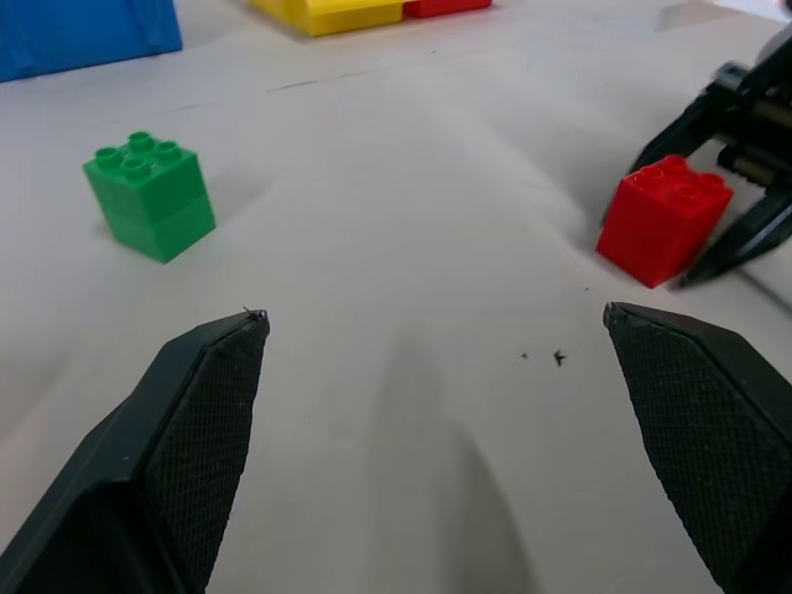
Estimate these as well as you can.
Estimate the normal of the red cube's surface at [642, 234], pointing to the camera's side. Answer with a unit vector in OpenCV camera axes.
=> [-0.83, 0.37, -0.42]
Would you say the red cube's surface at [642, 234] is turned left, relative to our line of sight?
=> Yep
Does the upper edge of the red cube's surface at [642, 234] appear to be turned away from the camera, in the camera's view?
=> Nope
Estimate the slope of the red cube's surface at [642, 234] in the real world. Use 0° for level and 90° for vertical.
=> 89 deg
